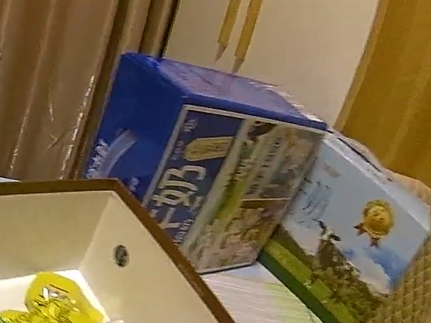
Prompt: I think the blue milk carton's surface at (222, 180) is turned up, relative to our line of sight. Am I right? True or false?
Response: False

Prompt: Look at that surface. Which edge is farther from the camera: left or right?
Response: Right

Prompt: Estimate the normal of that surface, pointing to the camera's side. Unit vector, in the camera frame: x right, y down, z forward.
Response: x=0.63, y=0.56, z=-0.54

